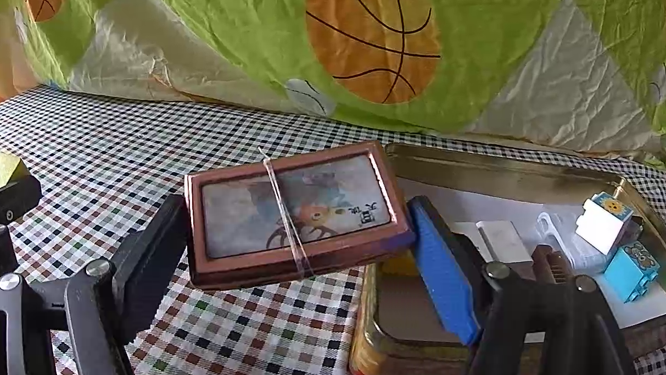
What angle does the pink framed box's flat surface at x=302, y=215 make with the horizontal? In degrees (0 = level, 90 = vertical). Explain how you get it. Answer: Normal (right, down, forward): (0.07, -0.48, -0.88)
Up: (0.11, -0.81, -0.57)
Result: 26°
